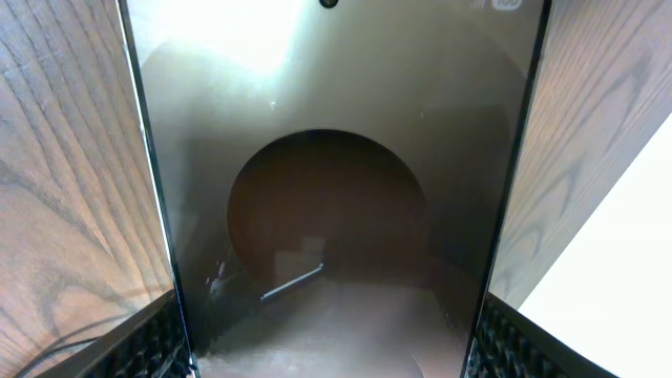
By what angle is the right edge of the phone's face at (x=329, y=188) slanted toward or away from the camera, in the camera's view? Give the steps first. Normal (right, down, forward): [-0.03, 0.36, -0.93]
Result: 3 degrees toward the camera
